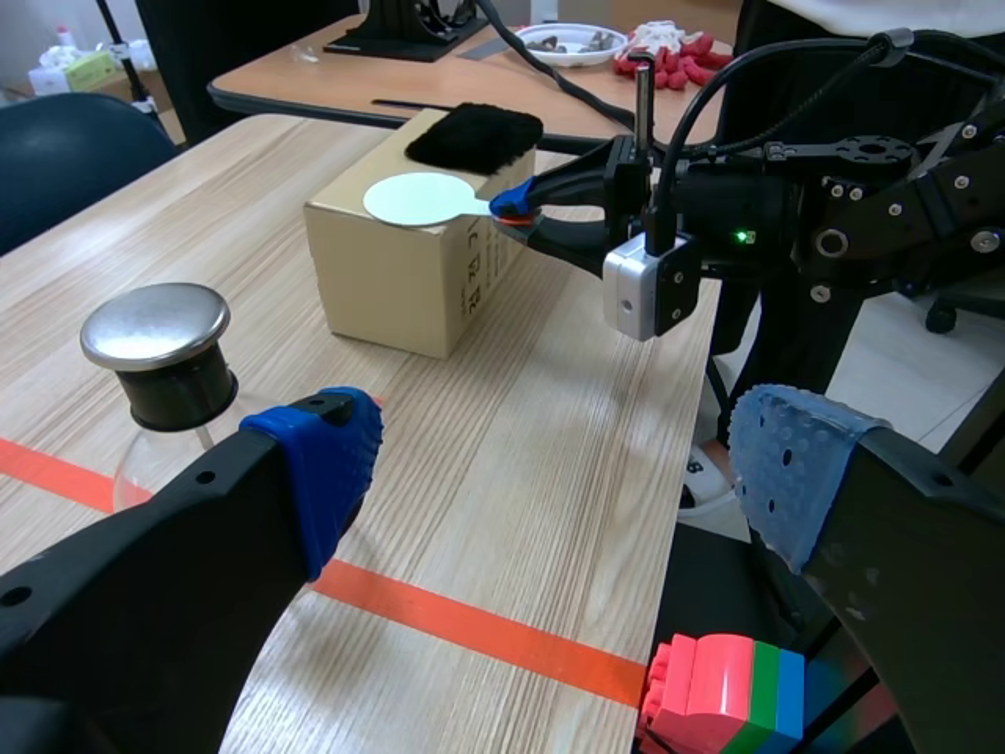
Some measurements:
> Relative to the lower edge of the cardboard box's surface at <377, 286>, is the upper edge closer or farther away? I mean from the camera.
closer
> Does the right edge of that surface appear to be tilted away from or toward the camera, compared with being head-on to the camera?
toward
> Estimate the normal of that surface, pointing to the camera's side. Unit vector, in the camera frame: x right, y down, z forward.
x=-0.34, y=0.64, z=-0.69
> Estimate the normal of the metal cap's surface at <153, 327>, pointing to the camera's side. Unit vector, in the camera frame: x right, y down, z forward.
x=0.05, y=-0.73, z=-0.68
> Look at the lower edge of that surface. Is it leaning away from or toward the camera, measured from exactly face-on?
toward
